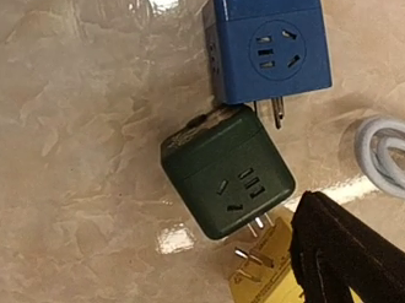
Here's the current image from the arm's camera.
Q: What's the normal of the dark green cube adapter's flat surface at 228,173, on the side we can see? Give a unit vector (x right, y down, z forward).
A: [0.10, 0.19, -0.98]
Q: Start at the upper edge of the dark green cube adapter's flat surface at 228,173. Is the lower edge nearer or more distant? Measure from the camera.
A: more distant
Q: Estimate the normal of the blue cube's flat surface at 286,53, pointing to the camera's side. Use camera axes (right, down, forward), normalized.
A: [0.10, 0.18, -0.98]
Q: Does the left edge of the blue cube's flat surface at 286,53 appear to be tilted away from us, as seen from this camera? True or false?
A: false
